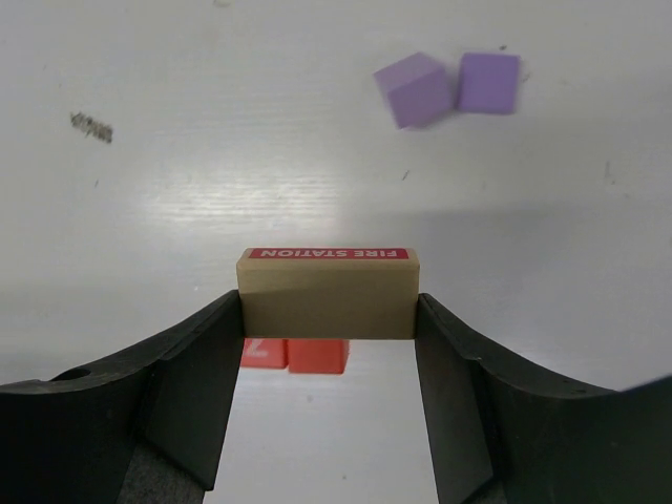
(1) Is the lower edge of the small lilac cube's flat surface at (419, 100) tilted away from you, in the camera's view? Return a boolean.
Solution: True
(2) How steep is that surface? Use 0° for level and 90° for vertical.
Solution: 42 degrees.
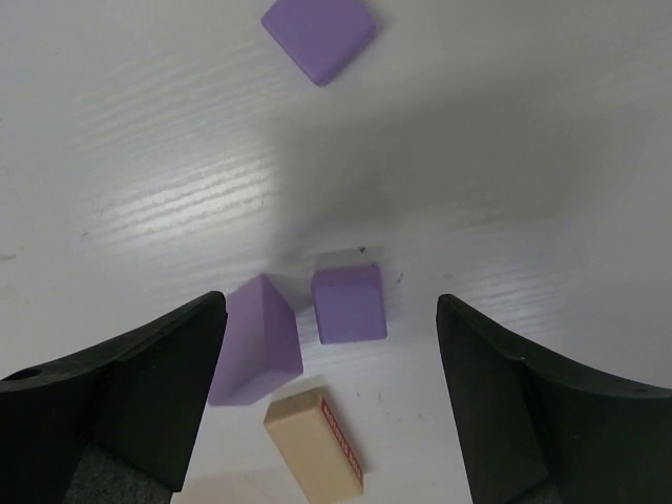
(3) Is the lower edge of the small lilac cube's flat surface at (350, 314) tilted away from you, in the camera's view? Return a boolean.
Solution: True
